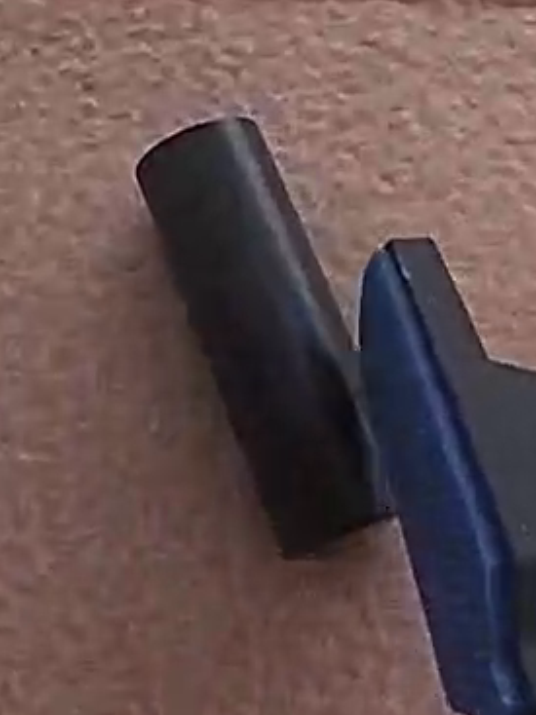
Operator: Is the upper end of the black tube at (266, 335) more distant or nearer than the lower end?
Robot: More distant.
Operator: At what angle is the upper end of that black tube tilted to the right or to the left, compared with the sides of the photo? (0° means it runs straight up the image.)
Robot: 20° to the left.
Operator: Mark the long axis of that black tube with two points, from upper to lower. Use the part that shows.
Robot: (189, 127) and (343, 541)
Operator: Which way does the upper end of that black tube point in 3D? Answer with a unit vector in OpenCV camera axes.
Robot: (-0.34, -0.93, 0.15)
